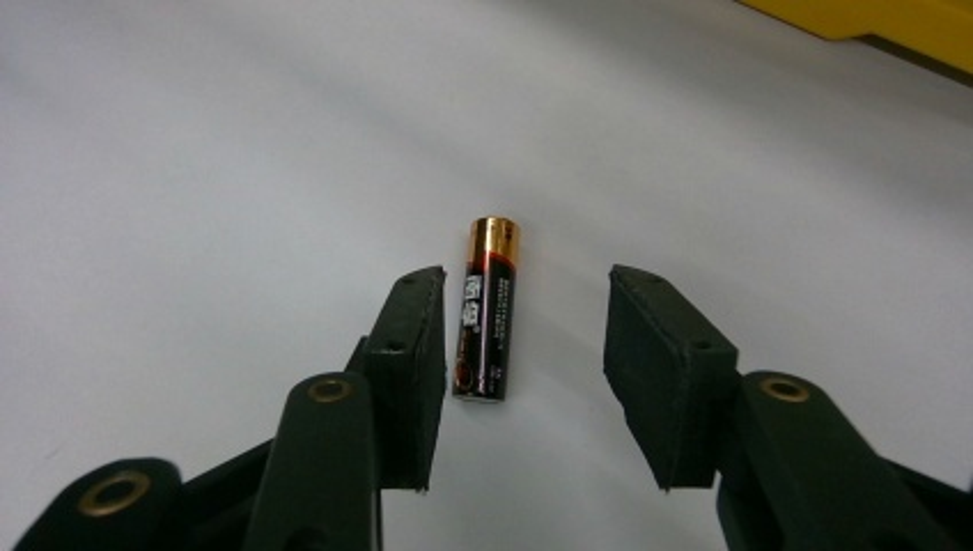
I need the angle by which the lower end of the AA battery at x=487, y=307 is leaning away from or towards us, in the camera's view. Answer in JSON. {"direction": "towards", "degrees": 13}
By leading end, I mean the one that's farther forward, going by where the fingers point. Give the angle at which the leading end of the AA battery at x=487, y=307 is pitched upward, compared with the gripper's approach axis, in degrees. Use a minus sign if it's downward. 57
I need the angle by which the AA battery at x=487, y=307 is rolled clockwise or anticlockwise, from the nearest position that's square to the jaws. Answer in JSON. {"direction": "clockwise", "degrees": 5}
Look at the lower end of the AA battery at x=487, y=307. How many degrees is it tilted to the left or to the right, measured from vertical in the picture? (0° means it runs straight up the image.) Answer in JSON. {"direction": "left", "degrees": 5}
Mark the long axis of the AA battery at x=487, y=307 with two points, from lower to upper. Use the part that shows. x=479, y=399 and x=494, y=217
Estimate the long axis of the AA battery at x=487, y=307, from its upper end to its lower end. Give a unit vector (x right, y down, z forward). (-0.08, 0.96, -0.27)
